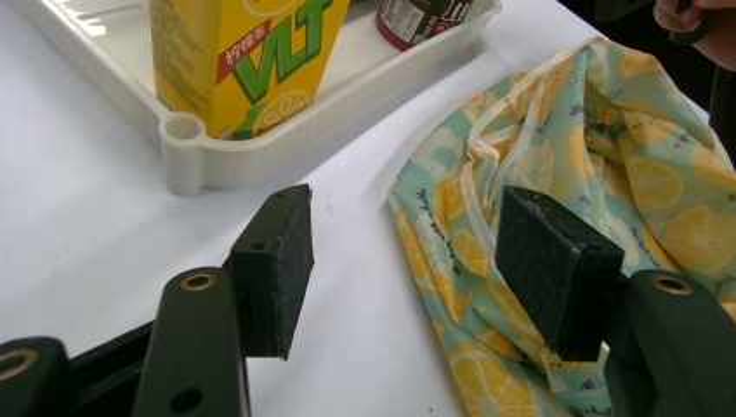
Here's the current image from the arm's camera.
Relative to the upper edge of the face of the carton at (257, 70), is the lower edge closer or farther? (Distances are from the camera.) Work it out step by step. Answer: Normal (right, down, forward): [0.70, 0.70, -0.17]
Result: Farther.
